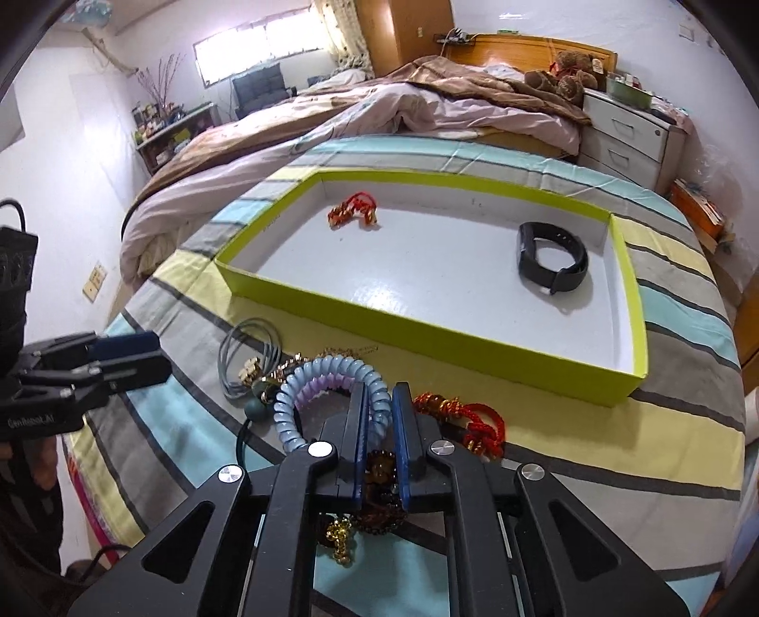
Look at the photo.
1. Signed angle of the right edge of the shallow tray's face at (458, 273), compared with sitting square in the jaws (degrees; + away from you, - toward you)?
-9
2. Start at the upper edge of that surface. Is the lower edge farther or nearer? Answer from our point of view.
Nearer.
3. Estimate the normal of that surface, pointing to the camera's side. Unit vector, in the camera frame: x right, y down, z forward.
(-0.15, -0.63, -0.76)
